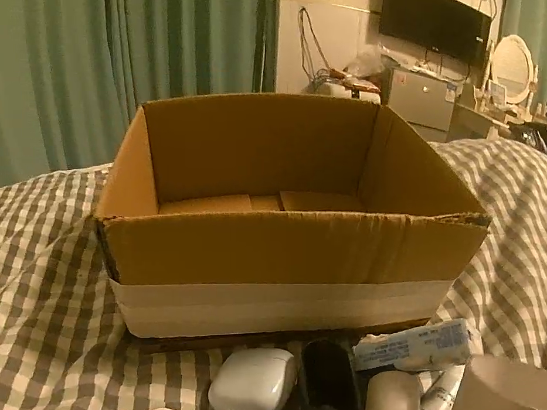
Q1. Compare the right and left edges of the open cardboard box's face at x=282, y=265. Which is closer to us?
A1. Left.

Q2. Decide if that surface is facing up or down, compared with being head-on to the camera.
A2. Down.

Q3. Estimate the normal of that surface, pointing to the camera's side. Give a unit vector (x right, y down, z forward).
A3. [0.16, 0.53, -0.83]

